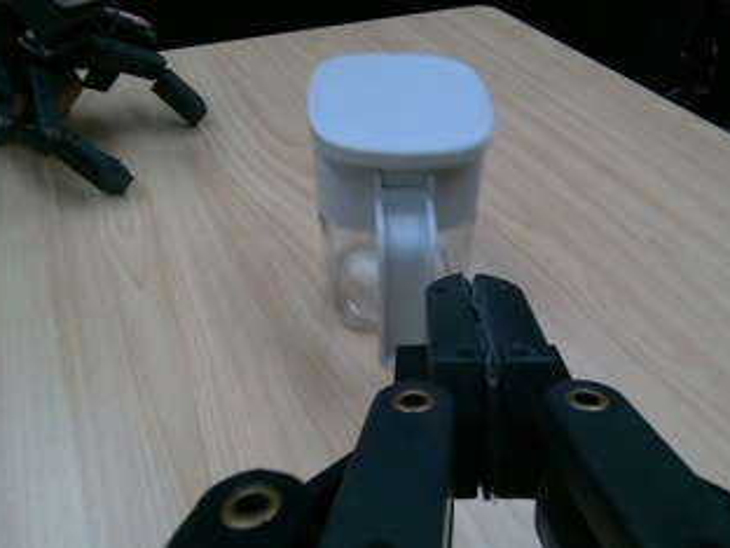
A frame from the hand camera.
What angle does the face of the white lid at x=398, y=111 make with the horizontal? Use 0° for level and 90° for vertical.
2 degrees
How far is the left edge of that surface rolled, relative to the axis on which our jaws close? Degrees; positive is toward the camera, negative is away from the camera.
3
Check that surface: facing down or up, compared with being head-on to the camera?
up
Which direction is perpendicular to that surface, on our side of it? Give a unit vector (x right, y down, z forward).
[-0.03, -0.68, -0.73]
